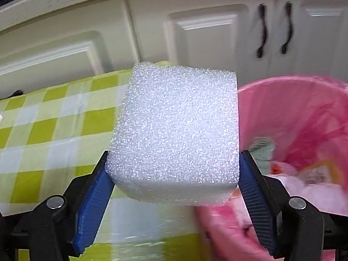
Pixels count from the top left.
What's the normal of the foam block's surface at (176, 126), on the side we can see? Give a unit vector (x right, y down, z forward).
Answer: (-0.07, -0.47, -0.88)
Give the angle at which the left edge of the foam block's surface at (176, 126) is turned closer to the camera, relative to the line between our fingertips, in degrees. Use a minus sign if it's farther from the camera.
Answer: -4
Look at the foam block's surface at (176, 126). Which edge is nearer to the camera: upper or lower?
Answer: lower
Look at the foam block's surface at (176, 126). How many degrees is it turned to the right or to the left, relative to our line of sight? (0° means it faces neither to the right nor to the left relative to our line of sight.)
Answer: 4° left
